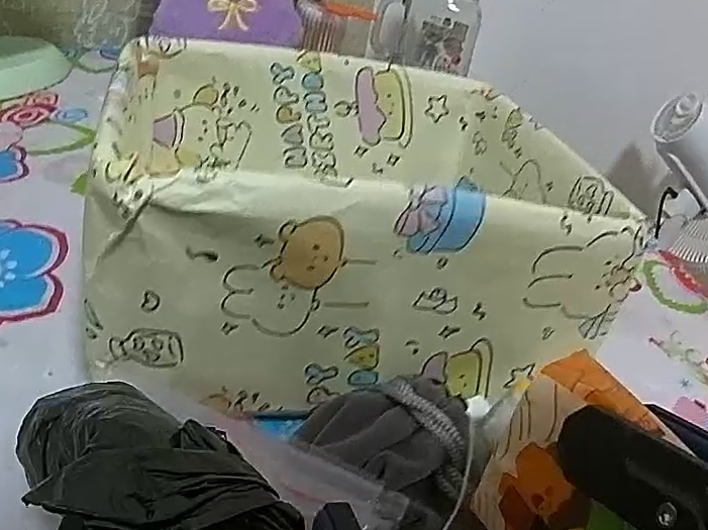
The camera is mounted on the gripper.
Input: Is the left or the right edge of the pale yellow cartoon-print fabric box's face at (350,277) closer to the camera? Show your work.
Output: Normal (right, down, forward): x=0.26, y=0.59, z=-0.76
Result: the left edge
